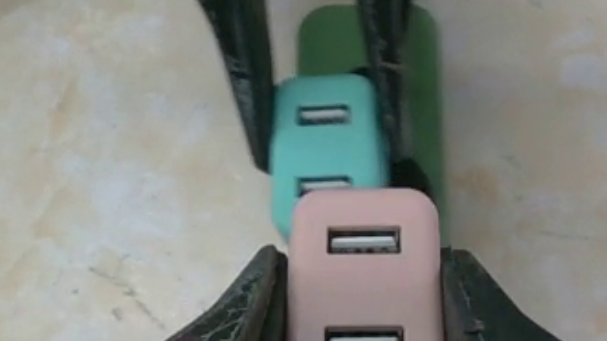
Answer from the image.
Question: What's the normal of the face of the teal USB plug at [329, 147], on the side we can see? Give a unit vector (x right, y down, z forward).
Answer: x=-0.12, y=-0.32, z=-0.94

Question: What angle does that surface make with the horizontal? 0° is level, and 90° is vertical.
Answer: 2°.

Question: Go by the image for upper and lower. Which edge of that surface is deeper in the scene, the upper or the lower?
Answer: The upper edge.

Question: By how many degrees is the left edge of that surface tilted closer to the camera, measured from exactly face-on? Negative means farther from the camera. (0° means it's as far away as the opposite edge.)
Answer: -5

